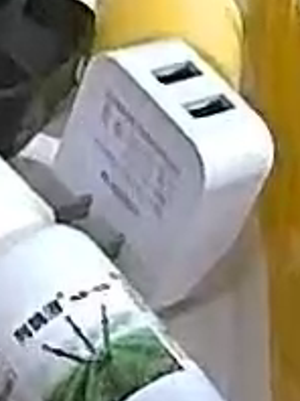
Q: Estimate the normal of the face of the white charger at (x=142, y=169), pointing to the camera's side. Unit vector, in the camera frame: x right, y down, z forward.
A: x=-0.74, y=0.20, z=-0.65
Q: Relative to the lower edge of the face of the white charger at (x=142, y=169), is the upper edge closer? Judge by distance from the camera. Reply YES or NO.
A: YES
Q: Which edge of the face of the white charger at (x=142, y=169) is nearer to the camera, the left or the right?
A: the right edge
